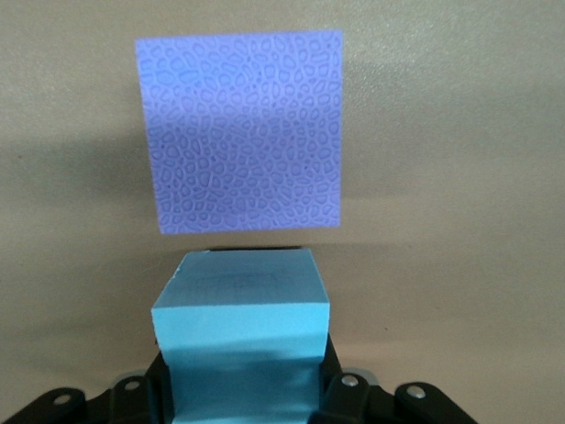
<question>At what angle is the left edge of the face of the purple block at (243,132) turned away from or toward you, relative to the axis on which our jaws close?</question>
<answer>Away by 1°</answer>
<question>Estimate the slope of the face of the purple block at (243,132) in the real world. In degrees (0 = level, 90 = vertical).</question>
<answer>1°</answer>
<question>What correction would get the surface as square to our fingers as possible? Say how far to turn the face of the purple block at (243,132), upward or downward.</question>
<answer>Turn it up by 12°</answer>
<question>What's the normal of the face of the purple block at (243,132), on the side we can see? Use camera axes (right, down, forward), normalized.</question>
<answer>[0.02, 0.29, -0.96]</answer>
